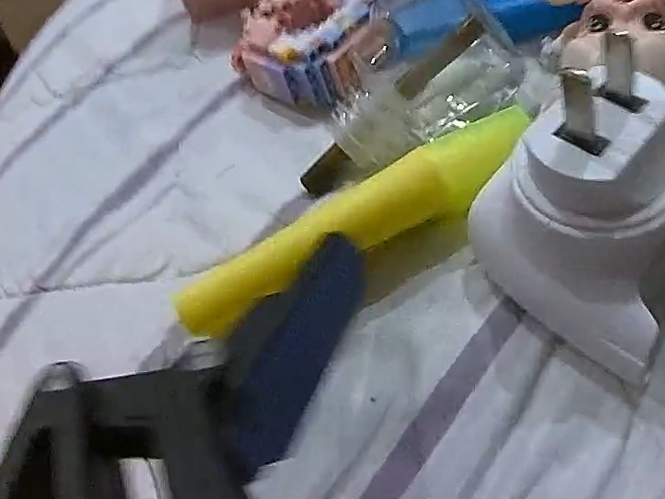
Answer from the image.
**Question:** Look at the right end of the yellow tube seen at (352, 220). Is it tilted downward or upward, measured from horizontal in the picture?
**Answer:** Up

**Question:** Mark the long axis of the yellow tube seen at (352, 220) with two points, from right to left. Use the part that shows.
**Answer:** (530, 123) and (176, 313)

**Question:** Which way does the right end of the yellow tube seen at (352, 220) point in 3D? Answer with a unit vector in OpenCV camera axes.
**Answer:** x=0.88, y=-0.48, z=-0.03

